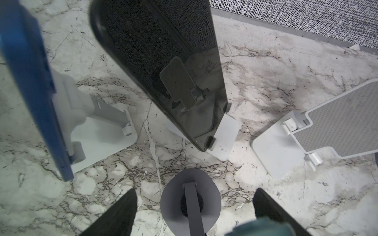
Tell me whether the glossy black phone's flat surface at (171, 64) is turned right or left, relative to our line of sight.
Right
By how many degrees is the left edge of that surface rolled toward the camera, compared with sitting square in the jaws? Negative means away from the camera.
53
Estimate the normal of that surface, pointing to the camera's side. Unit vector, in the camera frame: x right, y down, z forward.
(0.78, 0.30, -0.55)
